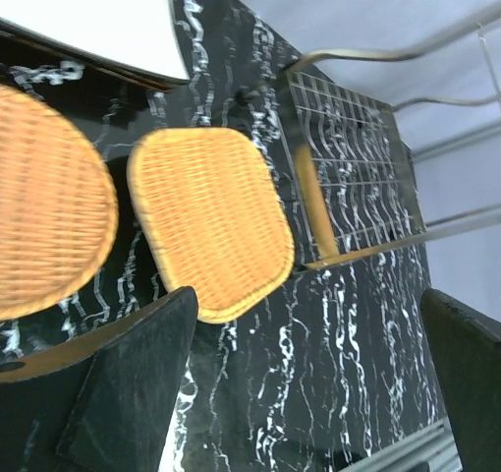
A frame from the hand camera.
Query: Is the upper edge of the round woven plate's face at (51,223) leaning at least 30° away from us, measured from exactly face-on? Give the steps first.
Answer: Normal (right, down, forward): [0.66, -0.27, -0.70]
Result: No
